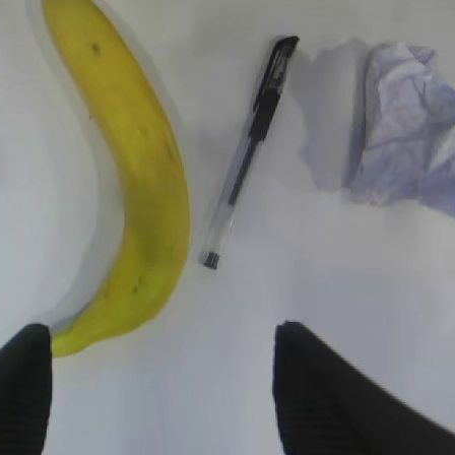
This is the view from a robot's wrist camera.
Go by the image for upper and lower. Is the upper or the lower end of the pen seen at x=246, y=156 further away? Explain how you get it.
Ends: lower x=205, y=266; upper x=292, y=35
Axis, upper to lower (right, down, forward): [-0.34, 0.93, -0.10]
Result: the upper end

